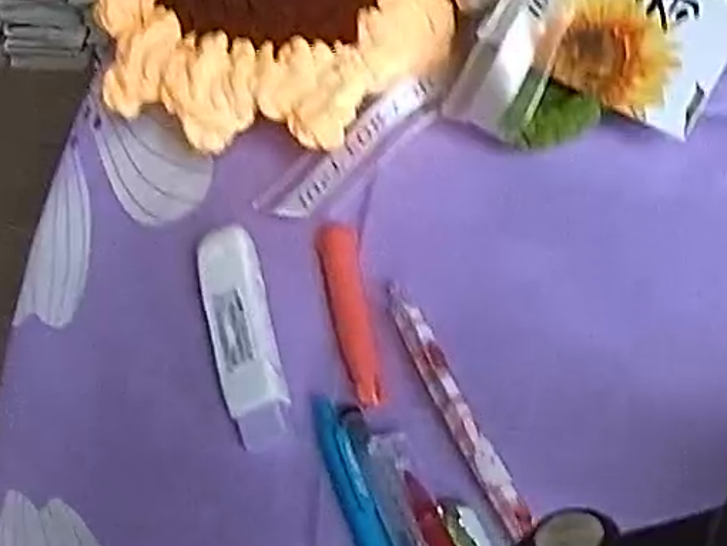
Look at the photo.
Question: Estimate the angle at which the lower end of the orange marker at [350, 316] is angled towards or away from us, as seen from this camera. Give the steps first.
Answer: Ends: lower [375, 408]; upper [331, 223]
Axis, upper to lower (right, down, forward): x=0.18, y=0.86, z=-0.48
Result: 26 deg towards us

